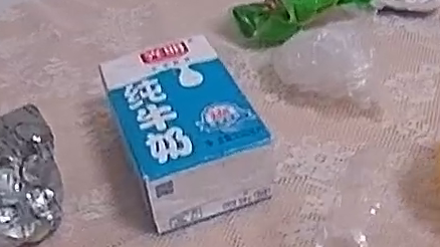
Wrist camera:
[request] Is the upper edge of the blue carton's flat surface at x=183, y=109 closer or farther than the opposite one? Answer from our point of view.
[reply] Farther
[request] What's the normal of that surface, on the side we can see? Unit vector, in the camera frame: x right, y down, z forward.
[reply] [-0.07, -0.76, -0.65]
